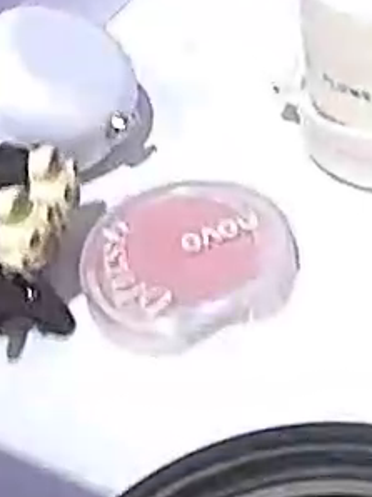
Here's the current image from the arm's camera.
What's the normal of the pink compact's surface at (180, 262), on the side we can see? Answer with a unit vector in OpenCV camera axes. x=-0.11, y=-0.63, z=-0.77
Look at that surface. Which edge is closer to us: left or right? The right edge
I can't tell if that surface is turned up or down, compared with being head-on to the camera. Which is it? Up
